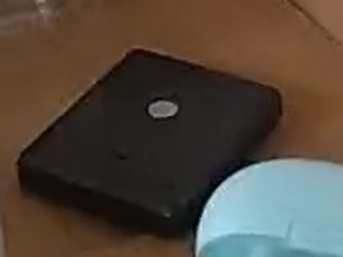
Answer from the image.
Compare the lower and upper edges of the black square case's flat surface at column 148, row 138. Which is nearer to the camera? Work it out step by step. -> Normal (right, down, forward): [0.04, -0.79, -0.61]
Result: The lower edge
